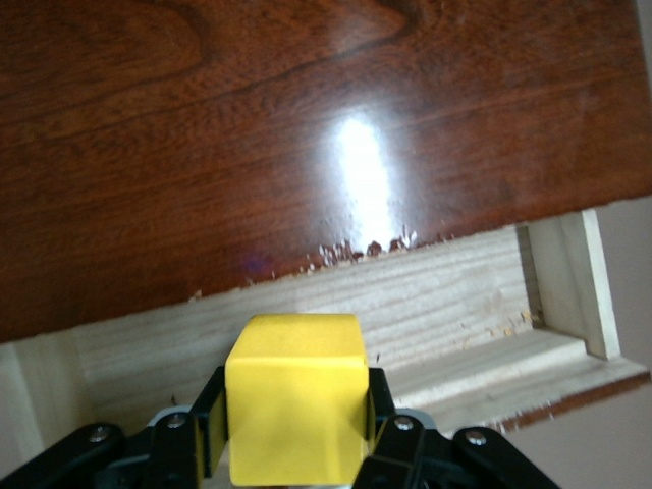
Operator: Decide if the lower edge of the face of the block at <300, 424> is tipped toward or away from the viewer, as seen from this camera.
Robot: away
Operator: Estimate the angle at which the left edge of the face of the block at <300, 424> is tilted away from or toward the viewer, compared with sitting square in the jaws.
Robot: 0°
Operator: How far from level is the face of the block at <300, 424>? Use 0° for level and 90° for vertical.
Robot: 10°
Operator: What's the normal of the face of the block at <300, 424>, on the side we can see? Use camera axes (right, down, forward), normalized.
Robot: x=0.00, y=0.08, z=-1.00
